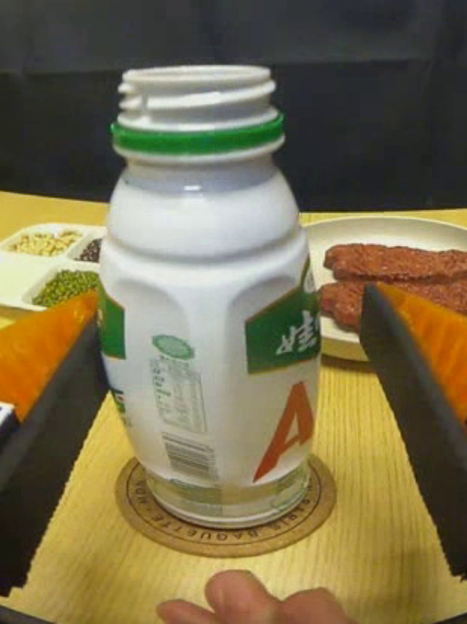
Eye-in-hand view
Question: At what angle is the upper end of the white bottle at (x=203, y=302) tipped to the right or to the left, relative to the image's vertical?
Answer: 4° to the left

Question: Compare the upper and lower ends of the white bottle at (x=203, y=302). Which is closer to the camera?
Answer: The upper end

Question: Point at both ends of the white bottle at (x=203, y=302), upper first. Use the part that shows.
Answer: (x=195, y=66) and (x=224, y=527)

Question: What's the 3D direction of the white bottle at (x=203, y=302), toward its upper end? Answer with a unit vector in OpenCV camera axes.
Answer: (-0.03, -0.89, -0.46)

